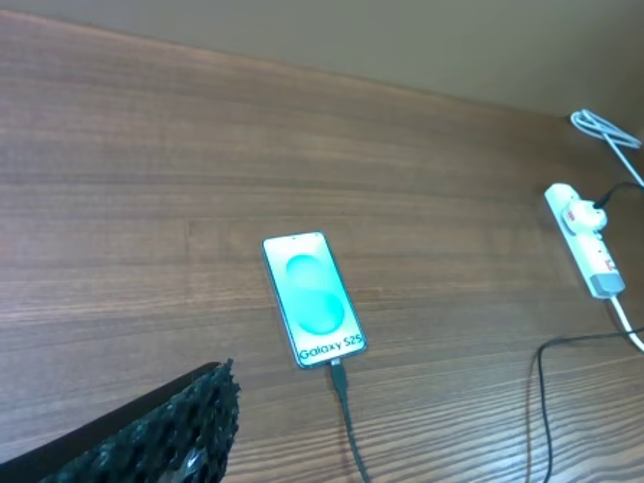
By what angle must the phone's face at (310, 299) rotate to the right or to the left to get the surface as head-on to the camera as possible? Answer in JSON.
{"turn": "left", "degrees": 12}

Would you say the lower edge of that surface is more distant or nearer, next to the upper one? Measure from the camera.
Nearer

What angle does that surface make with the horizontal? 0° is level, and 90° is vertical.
2°

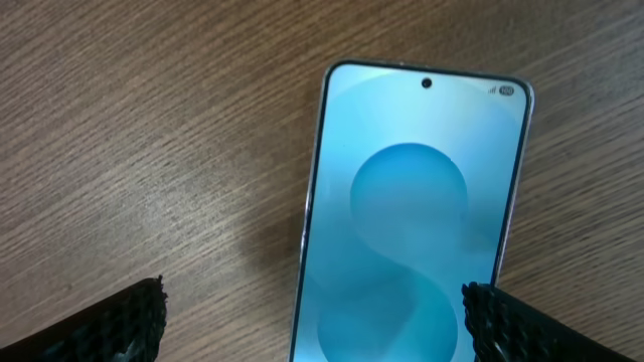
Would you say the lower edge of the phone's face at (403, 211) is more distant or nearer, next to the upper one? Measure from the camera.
More distant

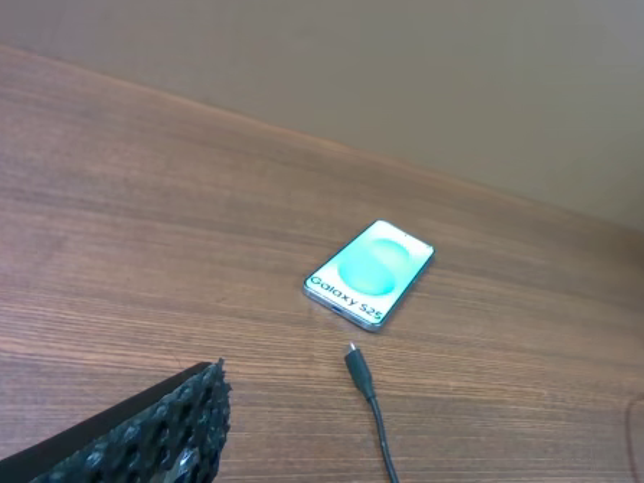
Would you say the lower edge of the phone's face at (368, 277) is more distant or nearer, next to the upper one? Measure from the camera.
Nearer

